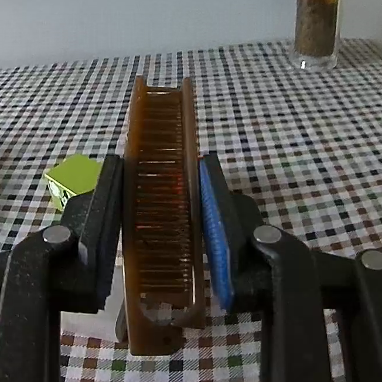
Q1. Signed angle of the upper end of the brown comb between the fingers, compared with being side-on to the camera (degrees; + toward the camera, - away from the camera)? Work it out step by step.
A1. Ends: upper x=159, y=77; lower x=163, y=356
Axis, lower to upper (right, down, forward): (-0.06, -0.93, 0.37)
Result: -21

